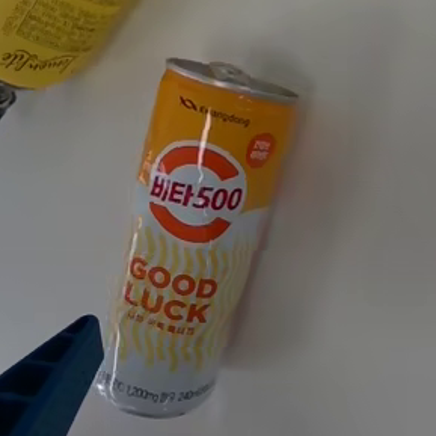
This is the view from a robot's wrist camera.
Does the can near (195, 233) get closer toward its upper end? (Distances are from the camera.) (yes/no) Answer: yes
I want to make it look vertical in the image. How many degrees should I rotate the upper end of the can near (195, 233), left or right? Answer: turn it 14° left
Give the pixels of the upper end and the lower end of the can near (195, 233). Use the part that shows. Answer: (236, 66) and (150, 416)
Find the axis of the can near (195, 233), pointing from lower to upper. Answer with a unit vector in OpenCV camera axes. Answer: (0.22, -0.92, -0.31)
